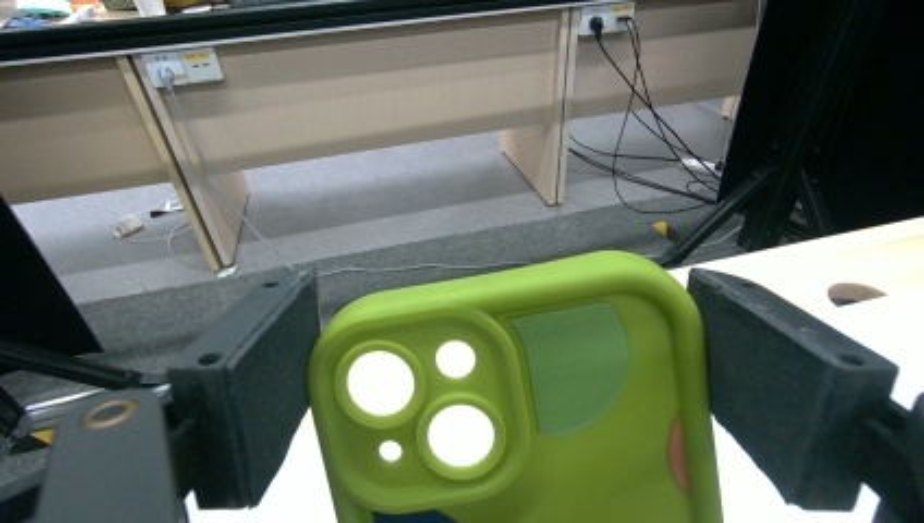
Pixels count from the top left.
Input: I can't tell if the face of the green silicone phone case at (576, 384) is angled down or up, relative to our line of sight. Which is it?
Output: Down.
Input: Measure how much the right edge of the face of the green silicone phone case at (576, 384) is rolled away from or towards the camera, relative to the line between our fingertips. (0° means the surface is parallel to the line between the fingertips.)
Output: Away by 1°.
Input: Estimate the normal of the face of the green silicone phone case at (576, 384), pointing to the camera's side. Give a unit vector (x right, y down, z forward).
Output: (0.02, 0.12, -0.99)
